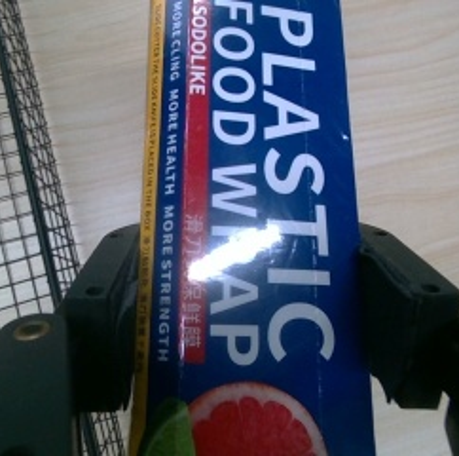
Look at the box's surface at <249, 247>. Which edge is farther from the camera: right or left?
Right
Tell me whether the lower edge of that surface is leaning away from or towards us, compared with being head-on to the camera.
Towards
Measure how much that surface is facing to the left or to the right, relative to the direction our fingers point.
Right by 11°
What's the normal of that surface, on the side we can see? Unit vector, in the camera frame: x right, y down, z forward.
(0.22, -0.28, -0.93)
